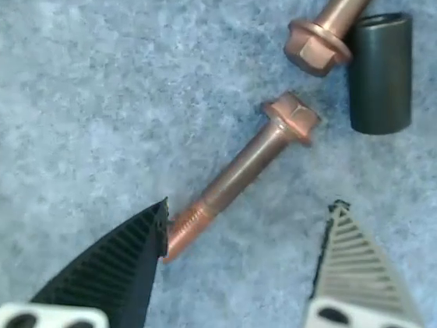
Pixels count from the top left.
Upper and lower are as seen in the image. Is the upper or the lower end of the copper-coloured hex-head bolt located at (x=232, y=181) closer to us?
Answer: Upper
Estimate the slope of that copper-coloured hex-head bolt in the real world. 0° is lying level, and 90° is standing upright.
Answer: 4 degrees
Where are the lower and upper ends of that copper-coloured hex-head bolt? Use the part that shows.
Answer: (x=159, y=257) and (x=305, y=104)
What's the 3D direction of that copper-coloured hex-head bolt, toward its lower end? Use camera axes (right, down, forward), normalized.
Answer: [-0.63, 0.69, 0.35]
